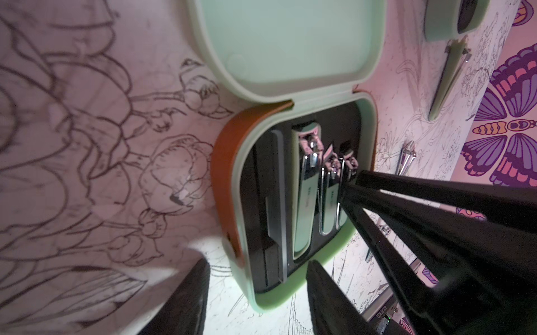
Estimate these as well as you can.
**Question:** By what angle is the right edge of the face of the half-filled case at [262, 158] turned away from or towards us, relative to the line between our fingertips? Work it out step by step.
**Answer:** Normal (right, down, forward): x=0.57, y=0.30, z=-0.76
Line between the fingertips: x=1.00, y=0.00, z=0.05
Result: away by 32°

